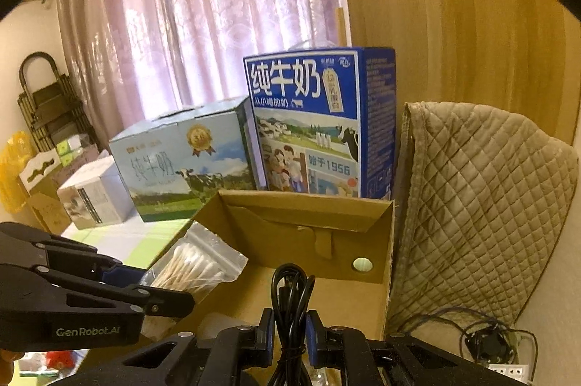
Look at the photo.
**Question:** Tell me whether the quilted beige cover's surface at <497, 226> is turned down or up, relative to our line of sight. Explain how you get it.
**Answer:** Normal (right, down, forward): (-0.18, 0.39, -0.91)
Result: Down

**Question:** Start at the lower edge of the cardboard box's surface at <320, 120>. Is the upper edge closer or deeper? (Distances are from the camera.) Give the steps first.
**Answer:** Normal (right, down, forward): (-0.69, 0.43, -0.57)
Result: Closer

